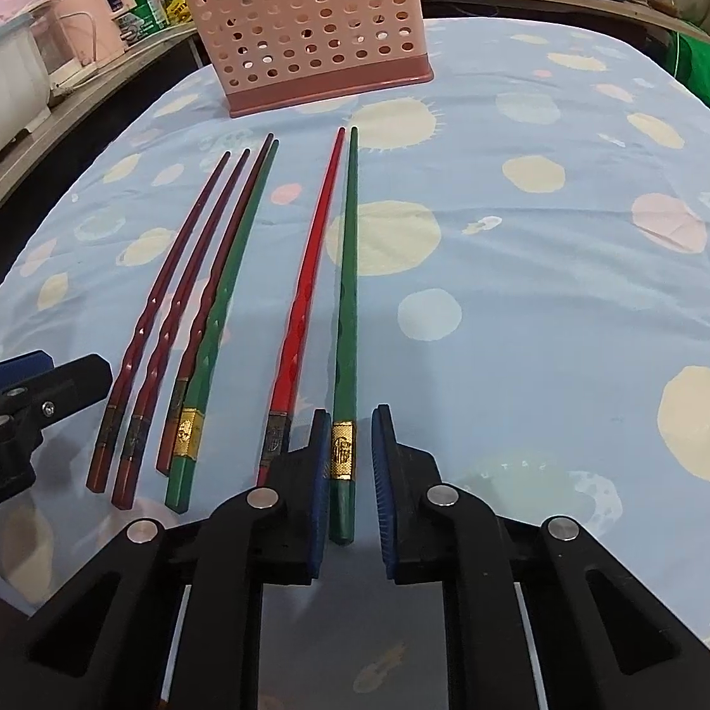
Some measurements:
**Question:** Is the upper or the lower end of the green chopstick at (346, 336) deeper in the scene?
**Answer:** upper

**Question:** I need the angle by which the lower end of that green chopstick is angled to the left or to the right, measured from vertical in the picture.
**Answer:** 2° left

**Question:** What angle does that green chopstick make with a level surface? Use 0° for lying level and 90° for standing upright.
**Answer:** 1°

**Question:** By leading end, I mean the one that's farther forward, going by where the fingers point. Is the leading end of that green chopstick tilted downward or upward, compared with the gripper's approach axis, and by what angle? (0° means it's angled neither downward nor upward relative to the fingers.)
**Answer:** 40° up

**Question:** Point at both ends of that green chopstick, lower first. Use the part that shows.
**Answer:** (340, 544) and (354, 127)

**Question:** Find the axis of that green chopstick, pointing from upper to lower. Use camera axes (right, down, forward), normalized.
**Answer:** x=-0.02, y=0.86, z=-0.52

